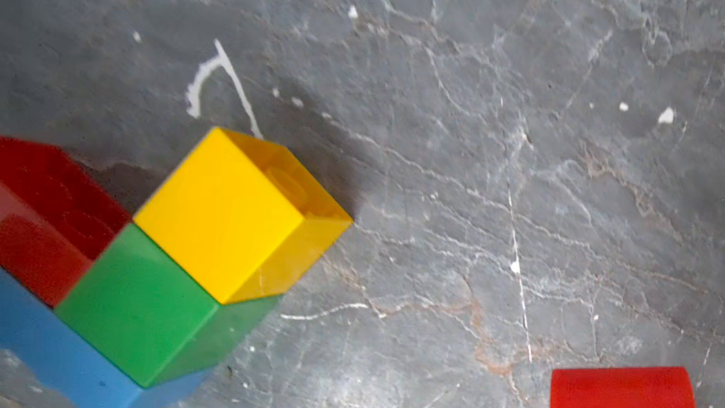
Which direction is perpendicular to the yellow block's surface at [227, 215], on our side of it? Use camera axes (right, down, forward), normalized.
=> (-0.43, -0.01, -0.90)
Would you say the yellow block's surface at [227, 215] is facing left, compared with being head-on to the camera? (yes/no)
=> Yes.
